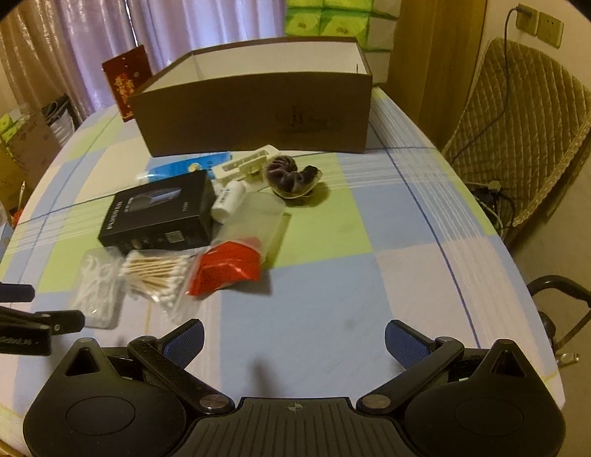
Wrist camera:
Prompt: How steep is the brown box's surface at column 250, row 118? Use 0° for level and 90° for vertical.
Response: 88 deg

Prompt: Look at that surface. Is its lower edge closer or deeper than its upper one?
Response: deeper

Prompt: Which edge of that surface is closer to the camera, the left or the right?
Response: right

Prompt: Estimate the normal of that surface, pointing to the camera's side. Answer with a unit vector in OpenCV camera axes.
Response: [-0.12, 0.78, -0.61]

